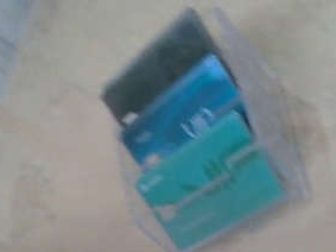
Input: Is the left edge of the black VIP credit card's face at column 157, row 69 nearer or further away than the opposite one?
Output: Further away
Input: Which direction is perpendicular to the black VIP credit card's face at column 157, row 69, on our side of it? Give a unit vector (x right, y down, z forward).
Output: (-0.47, 0.14, -0.87)
